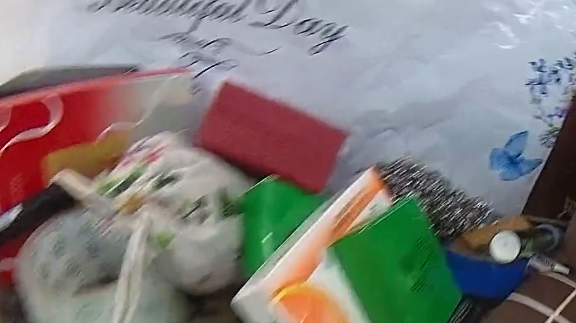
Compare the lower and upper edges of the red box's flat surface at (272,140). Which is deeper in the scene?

Upper.

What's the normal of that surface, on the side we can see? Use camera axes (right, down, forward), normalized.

(0.08, -0.10, -0.99)

